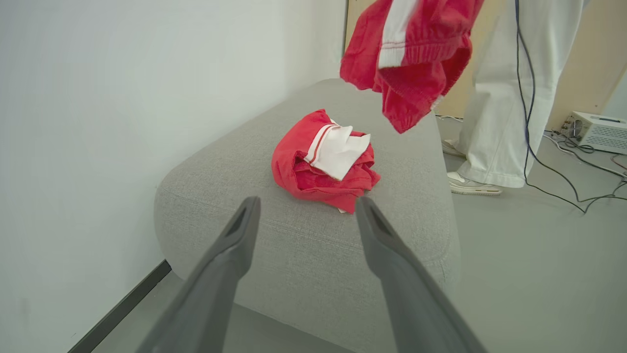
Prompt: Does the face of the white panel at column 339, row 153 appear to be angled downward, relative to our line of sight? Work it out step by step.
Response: Normal (right, down, forward): x=-0.10, y=-0.71, z=-0.70
Result: no

